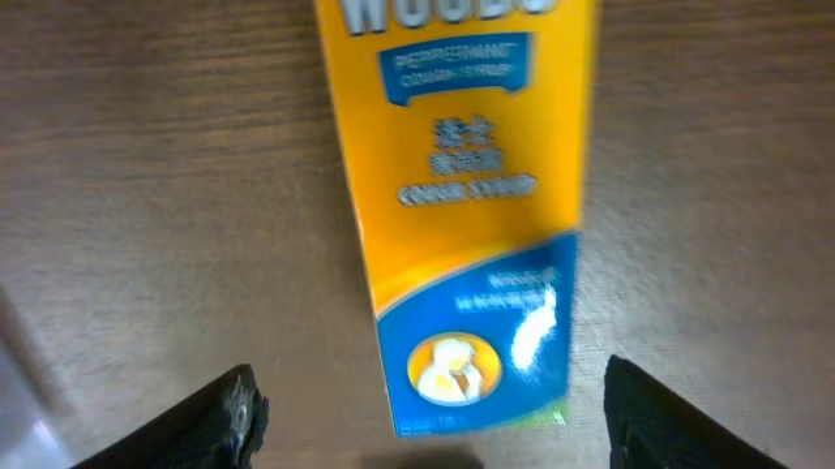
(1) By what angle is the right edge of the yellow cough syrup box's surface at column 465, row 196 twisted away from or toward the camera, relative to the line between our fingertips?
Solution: 0 degrees
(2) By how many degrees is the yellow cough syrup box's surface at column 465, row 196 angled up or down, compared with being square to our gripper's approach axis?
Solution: Down by 1 degree
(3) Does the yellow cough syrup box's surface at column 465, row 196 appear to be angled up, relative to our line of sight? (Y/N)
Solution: N
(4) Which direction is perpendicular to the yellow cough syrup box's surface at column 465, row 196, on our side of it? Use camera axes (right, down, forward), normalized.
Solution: x=0.00, y=0.43, z=-0.90
